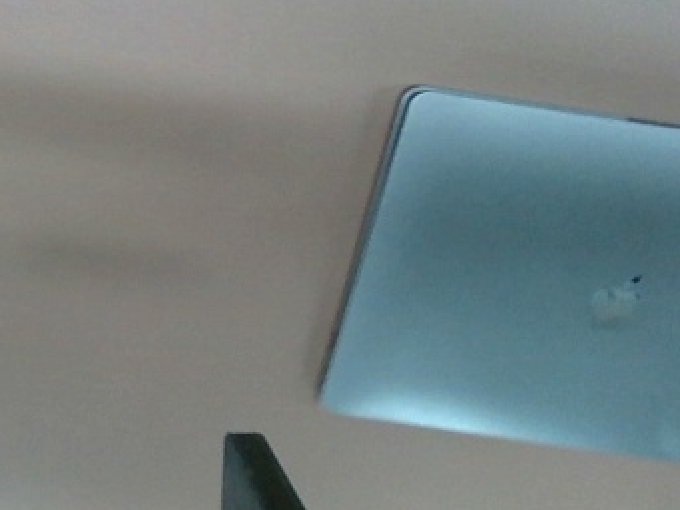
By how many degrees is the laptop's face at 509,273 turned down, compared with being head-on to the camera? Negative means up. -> 27
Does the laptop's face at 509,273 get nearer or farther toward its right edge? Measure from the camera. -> Farther
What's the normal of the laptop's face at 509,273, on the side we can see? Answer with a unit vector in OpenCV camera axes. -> [0.30, 0.39, -0.87]
